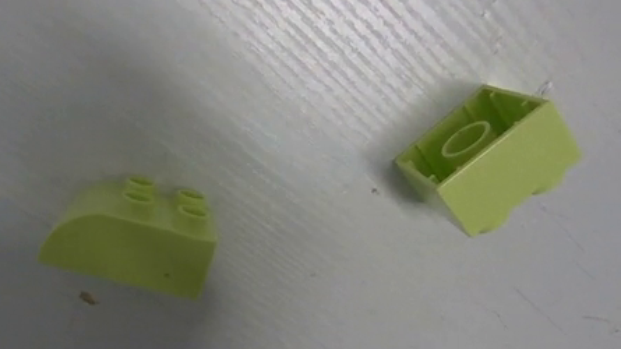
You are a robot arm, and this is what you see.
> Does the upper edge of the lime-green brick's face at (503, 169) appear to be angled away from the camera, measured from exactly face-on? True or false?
false
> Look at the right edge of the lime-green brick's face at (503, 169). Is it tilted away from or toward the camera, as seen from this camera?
away
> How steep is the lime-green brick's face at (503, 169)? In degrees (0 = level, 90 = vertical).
2 deg
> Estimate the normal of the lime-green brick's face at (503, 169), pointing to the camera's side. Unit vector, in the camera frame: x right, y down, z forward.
(0.20, 0.24, -0.95)
